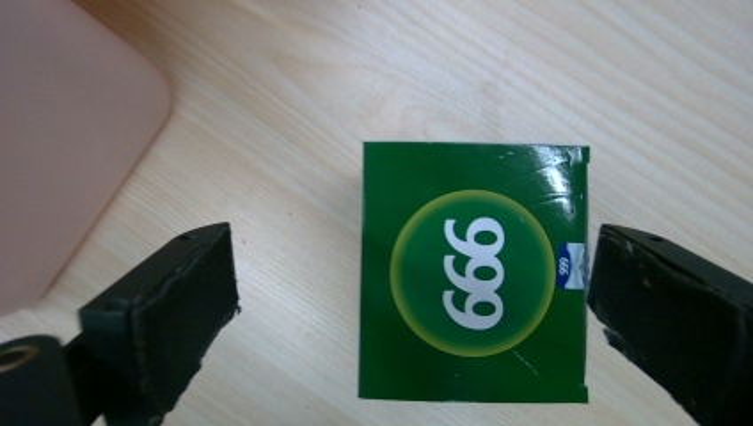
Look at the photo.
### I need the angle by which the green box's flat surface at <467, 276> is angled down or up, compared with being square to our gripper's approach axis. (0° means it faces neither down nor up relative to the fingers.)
19° up

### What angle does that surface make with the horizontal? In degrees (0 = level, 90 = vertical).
0°

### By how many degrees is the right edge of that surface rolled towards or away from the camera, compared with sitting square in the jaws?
0°

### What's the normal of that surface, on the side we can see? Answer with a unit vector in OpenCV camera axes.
(0.01, -0.02, -1.00)

